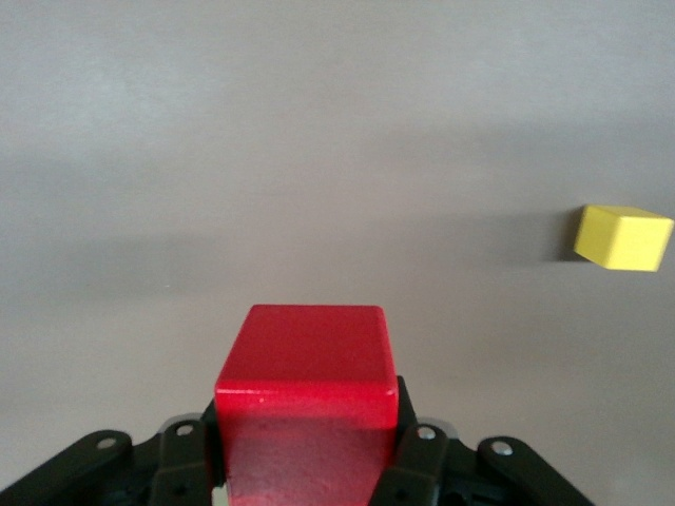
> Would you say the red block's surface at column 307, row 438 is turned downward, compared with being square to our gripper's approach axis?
yes
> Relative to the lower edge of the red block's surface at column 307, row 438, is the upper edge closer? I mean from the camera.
yes
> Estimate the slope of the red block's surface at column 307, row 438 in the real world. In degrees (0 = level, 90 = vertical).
5°
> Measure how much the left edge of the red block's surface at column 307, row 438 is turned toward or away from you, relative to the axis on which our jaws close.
away from me by 1°
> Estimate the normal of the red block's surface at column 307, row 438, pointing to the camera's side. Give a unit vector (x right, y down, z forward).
[-0.03, 0.28, -0.96]
